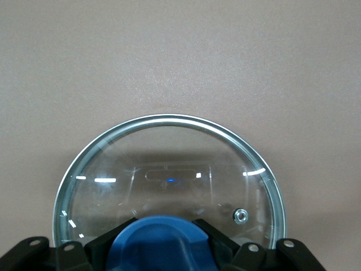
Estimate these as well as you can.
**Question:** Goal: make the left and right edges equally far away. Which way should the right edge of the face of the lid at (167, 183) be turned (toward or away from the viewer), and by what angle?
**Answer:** turn it away from the viewer by 3 degrees

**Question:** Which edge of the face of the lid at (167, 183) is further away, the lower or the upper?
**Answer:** lower

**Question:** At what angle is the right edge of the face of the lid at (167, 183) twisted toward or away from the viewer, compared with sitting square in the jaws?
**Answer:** away by 1 degree

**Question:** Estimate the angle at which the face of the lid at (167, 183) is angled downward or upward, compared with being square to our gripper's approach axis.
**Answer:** down by 1 degree

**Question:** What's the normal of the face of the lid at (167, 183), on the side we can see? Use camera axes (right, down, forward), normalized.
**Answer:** (0.00, 0.10, -1.00)

